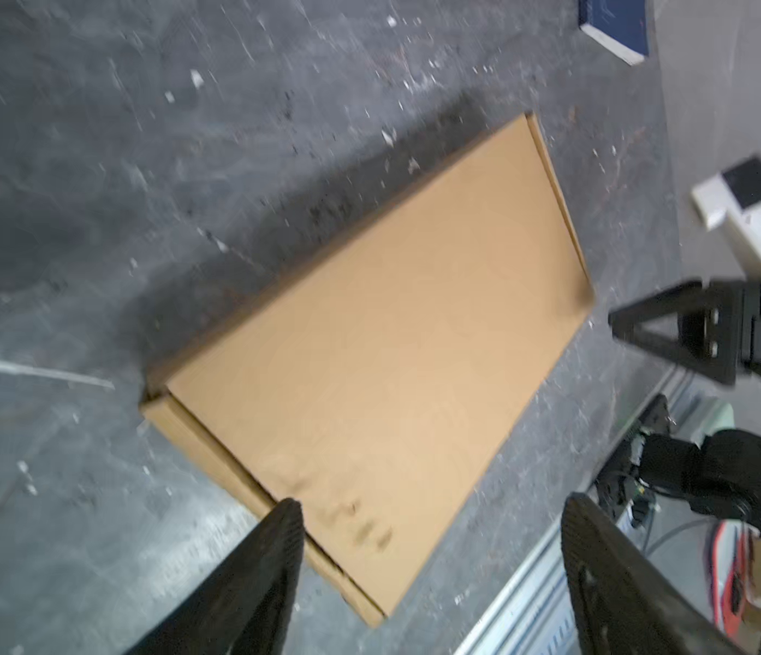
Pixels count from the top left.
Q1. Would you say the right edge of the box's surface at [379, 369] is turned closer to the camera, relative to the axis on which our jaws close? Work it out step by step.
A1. Normal (right, down, forward): [0.50, 0.04, -0.86]
Line between the fingertips: [0.99, 0.00, -0.13]
Result: Nope.

